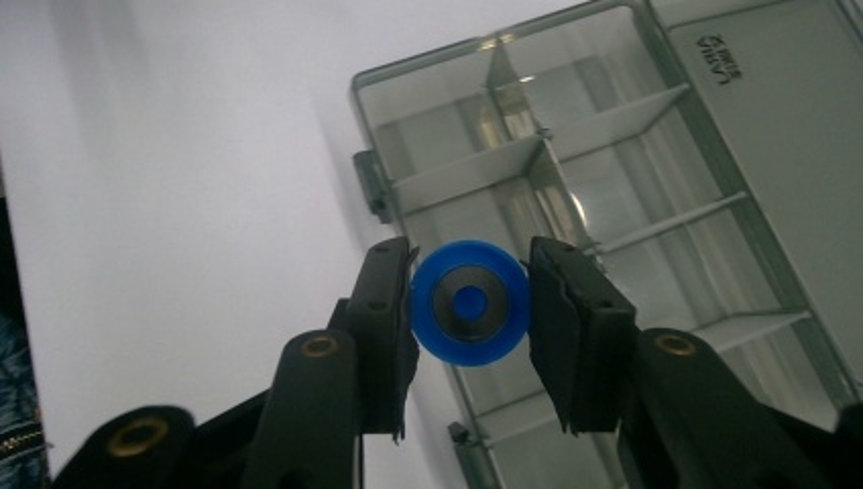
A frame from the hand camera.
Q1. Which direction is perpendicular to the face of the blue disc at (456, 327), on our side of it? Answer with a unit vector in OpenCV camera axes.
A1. (-0.01, 0.03, -1.00)

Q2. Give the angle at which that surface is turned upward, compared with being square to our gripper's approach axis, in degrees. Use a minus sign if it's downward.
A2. 15

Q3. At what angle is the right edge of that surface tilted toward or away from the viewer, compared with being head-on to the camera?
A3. Away from the viewer by 3°

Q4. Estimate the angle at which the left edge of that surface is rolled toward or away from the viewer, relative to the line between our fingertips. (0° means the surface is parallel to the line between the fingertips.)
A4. Away from the viewer by 1°

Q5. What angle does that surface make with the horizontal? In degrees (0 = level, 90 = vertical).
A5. 14°

